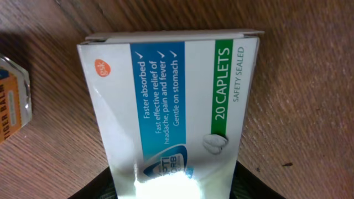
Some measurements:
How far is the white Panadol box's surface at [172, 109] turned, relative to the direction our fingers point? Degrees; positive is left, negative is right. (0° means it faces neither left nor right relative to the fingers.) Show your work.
Normal (right, down, forward): [0.06, 0.37, -0.93]
Fingers: [0.01, -0.44, 0.90]
Result: -4
